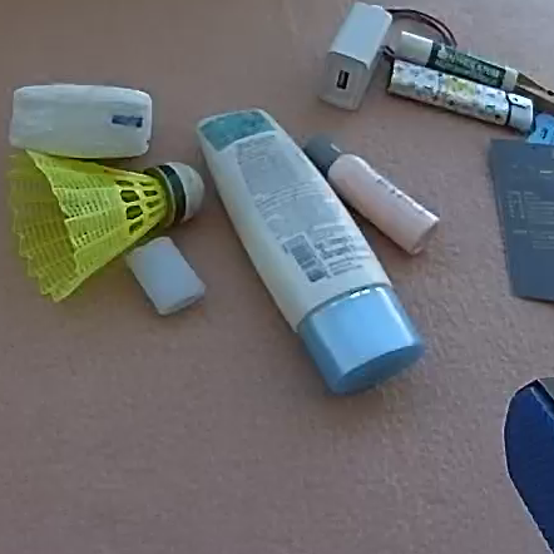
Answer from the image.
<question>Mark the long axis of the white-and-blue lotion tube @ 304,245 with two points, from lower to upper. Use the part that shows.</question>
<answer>385,383 and 221,108</answer>
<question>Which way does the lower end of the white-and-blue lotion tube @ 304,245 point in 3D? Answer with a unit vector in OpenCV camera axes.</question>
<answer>[0.43, 0.77, -0.46]</answer>
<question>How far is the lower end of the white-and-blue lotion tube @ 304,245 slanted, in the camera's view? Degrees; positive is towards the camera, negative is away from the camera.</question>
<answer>30</answer>
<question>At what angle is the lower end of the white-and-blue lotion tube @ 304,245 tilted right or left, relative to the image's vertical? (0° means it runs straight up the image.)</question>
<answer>right by 31 deg</answer>
